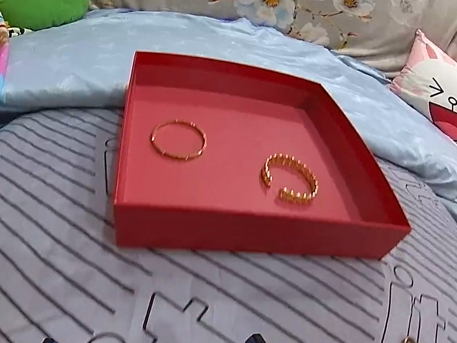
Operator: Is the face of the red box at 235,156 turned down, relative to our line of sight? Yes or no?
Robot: No.
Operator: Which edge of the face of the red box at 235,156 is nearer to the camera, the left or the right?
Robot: Left.
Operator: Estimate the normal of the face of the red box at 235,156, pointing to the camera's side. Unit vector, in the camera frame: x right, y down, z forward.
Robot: x=0.26, y=-0.70, z=-0.66
